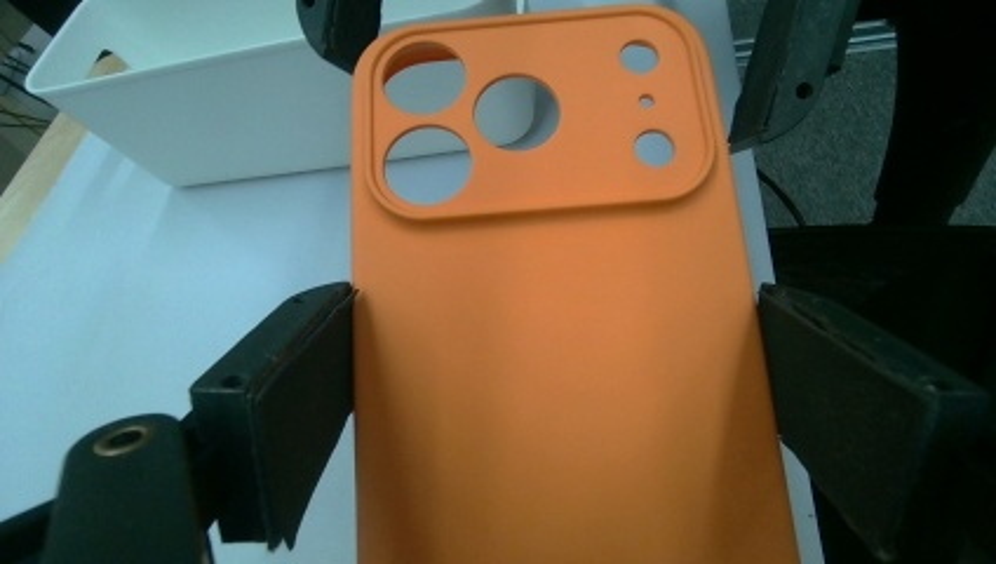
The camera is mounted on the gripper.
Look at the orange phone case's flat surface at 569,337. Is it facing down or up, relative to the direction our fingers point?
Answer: Up.
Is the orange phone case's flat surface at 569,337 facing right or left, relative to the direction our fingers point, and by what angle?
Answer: Left by 2°.
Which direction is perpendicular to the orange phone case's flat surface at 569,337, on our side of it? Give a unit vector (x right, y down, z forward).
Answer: (-0.03, -0.19, -0.98)
